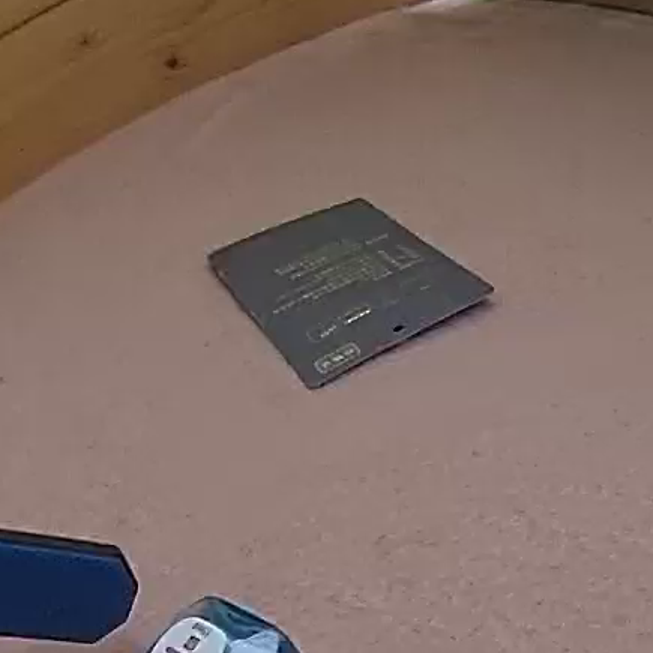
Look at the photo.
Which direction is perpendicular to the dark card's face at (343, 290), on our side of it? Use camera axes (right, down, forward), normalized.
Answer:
(-0.29, -0.81, -0.51)
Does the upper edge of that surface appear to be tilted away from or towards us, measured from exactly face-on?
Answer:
away from us
